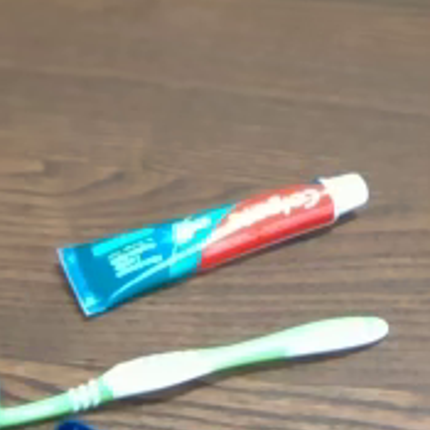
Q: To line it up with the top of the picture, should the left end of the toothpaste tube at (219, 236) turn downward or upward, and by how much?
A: turn it up by 18 degrees
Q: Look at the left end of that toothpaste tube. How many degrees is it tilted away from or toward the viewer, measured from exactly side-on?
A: toward by 22 degrees
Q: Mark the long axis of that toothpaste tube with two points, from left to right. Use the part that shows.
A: (66, 285) and (366, 188)
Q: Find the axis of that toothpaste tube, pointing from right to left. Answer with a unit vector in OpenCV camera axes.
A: [-0.89, 0.27, -0.36]
